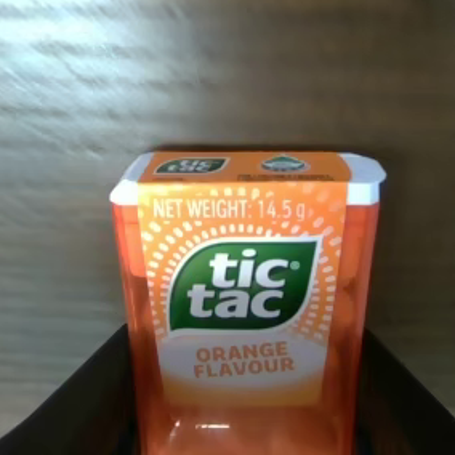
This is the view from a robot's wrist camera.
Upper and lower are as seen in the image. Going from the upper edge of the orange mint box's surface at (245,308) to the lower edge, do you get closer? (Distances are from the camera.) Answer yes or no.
No
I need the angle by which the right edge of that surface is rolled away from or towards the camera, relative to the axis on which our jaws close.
Away from the camera by 5 degrees
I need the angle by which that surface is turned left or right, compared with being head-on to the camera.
Right by 2 degrees
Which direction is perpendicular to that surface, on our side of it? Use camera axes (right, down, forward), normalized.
x=0.00, y=0.30, z=-0.95
